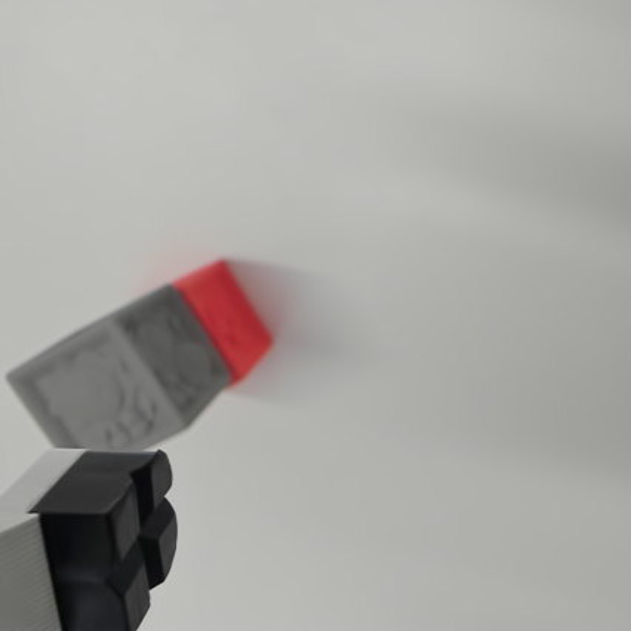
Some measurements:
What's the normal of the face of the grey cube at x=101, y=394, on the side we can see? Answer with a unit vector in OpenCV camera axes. [-0.24, 0.30, -0.92]
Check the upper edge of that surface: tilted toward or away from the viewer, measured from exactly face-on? Toward
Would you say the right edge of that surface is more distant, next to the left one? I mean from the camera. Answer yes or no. No
